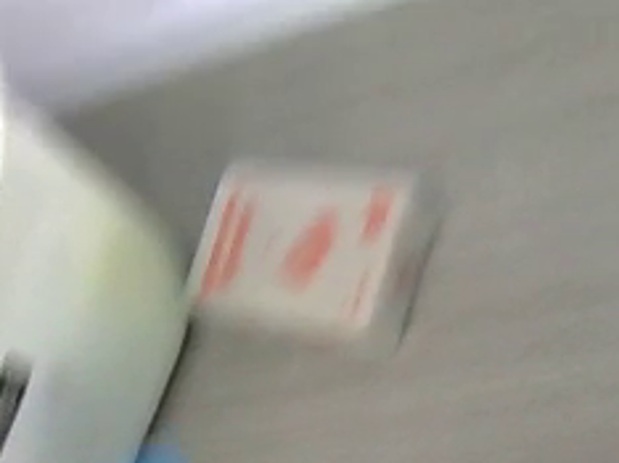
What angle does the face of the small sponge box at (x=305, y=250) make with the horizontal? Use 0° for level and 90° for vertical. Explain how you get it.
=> Normal (right, down, forward): (-0.56, -0.42, -0.71)
Up: (-0.56, -0.42, -0.71)
Result: 0 degrees
